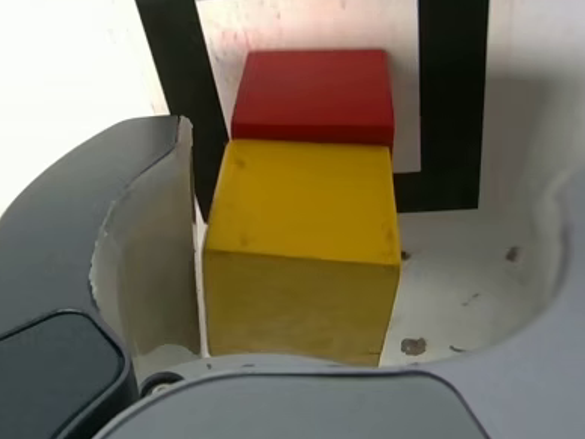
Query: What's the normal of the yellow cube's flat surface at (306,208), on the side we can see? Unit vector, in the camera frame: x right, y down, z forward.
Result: [0.02, -0.70, -0.72]
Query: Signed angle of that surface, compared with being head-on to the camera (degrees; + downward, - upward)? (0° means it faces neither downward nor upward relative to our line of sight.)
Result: -45
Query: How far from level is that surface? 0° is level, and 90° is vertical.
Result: 87°
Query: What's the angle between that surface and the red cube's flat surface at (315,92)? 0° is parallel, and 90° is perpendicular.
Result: 2°
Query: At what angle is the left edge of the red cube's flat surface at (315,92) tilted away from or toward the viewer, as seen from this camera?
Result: 0°
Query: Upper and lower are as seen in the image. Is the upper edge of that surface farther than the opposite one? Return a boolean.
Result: true
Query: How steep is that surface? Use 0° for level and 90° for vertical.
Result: 88°
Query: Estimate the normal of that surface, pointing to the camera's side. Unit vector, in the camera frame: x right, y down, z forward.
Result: [-0.01, -0.72, -0.70]
